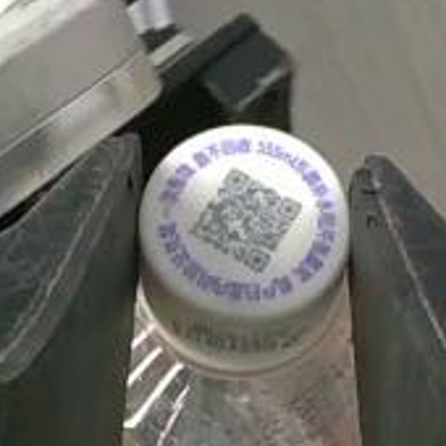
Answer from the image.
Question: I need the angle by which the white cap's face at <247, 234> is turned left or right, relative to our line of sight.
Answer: 1 degree right

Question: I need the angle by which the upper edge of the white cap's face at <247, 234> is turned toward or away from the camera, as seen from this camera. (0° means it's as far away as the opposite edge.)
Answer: 16 degrees away

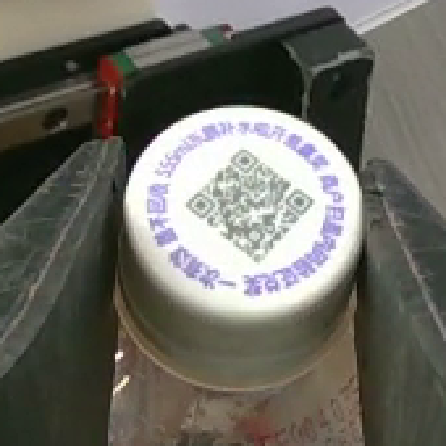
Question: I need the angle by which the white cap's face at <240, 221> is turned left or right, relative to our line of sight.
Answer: 3 degrees right

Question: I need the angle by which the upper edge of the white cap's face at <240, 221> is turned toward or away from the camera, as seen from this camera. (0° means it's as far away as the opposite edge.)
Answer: 30 degrees away

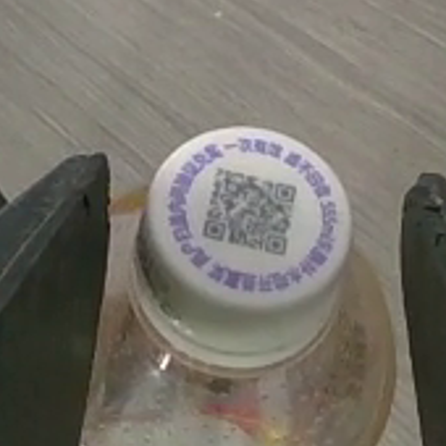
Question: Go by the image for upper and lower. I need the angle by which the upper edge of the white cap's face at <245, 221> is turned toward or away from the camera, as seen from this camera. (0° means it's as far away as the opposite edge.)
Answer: 24 degrees away

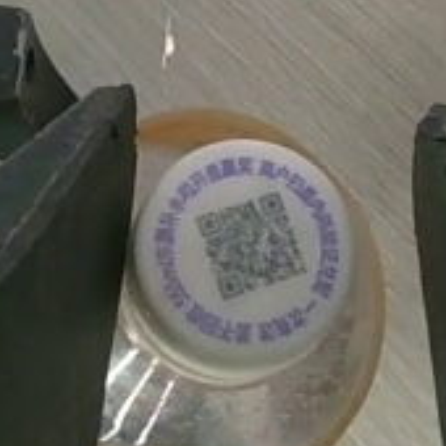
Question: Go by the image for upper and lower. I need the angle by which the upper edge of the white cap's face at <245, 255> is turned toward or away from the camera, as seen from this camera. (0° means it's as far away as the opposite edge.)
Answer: 6 degrees away

